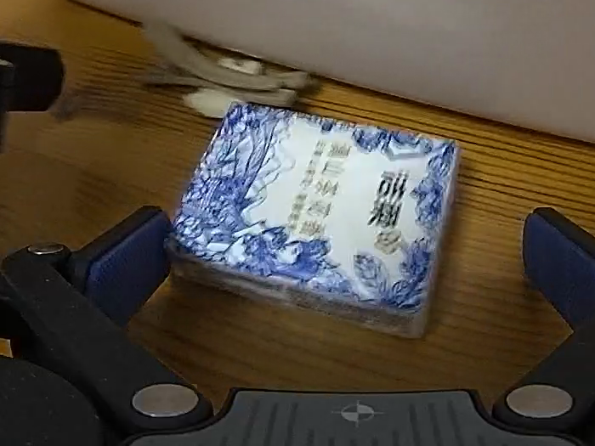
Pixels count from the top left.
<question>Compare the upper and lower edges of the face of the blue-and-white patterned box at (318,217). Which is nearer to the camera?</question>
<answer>the lower edge</answer>
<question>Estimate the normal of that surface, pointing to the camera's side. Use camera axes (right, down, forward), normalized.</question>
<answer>[-0.13, -0.46, -0.88]</answer>
